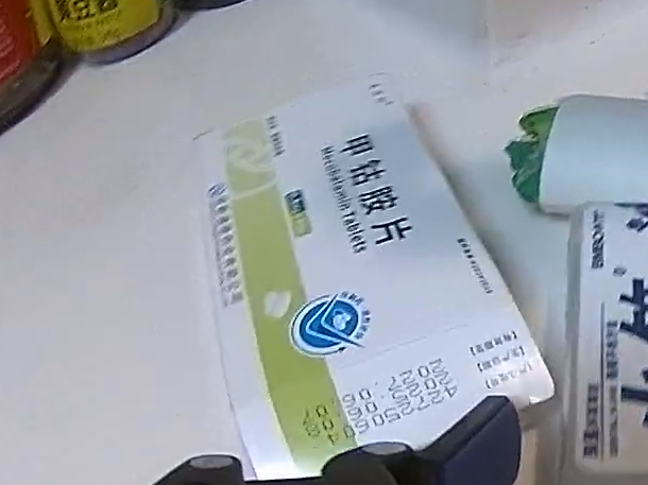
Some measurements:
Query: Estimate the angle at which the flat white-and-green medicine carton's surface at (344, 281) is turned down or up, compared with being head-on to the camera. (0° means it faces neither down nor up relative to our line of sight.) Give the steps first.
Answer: Normal (right, down, forward): (-0.25, -0.72, -0.65)
Result: 45 degrees up
